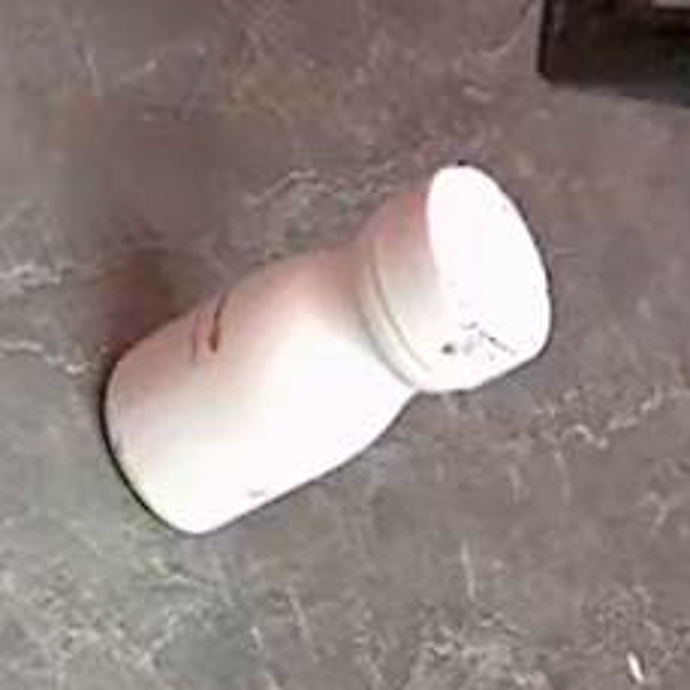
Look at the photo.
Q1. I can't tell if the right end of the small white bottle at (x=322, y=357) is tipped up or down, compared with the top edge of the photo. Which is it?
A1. Up.

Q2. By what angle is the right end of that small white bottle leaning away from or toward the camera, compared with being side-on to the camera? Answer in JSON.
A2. {"direction": "toward", "degrees": 29}

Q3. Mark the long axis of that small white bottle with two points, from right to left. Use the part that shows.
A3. (x=531, y=232) and (x=124, y=475)

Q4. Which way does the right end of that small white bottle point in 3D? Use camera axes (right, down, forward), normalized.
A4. x=0.77, y=-0.42, z=-0.47

